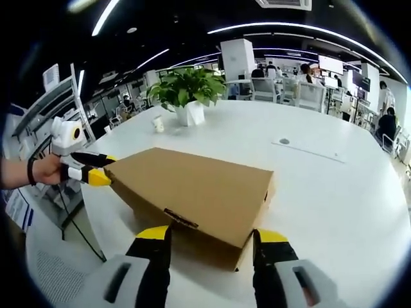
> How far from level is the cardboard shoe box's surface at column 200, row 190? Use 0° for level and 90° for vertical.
15 degrees
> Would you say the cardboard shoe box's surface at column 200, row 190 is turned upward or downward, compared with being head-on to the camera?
upward
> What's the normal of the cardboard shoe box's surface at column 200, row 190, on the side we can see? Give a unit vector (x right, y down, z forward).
x=-0.03, y=-0.94, z=-0.34
